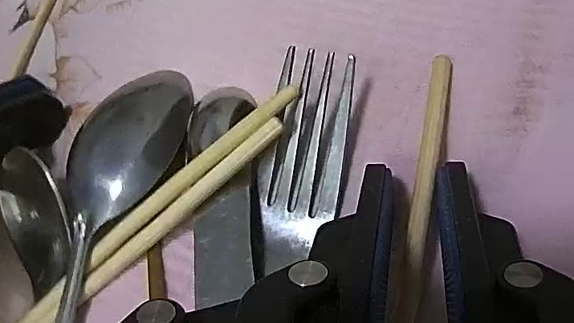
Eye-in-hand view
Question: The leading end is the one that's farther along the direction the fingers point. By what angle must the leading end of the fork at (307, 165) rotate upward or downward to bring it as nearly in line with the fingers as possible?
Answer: turn it down by 48 deg

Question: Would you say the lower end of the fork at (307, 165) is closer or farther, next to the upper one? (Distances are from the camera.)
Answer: closer

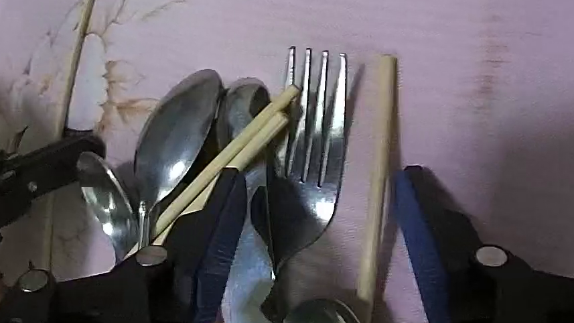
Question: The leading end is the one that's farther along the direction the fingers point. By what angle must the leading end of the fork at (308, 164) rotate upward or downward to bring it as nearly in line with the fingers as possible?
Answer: turn it down by 62 deg

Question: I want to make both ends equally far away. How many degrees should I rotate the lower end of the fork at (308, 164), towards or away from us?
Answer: 0 deg

